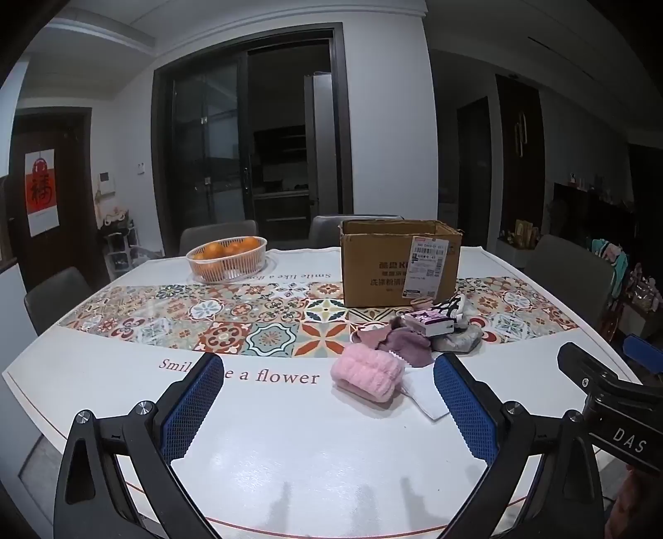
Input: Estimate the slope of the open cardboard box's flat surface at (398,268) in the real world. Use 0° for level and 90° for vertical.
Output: 89°
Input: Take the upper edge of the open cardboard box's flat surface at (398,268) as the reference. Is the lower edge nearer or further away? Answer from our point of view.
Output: Further away
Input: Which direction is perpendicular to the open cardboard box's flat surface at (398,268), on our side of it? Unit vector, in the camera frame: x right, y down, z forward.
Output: x=-0.05, y=0.37, z=-0.93
